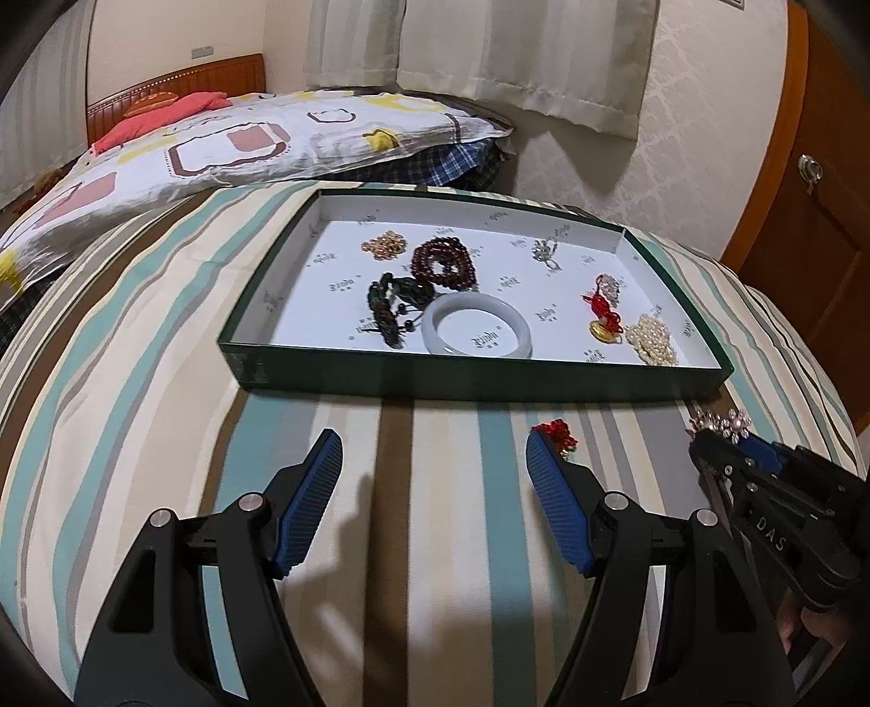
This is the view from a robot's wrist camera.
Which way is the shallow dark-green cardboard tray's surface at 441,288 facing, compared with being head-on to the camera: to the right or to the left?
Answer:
Right.
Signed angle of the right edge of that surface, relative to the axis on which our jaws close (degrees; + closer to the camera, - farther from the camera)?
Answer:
-6
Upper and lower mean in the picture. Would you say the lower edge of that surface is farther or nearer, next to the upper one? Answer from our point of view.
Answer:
Nearer.
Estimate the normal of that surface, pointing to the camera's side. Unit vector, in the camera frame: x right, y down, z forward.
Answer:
(0.11, -0.68, -0.73)
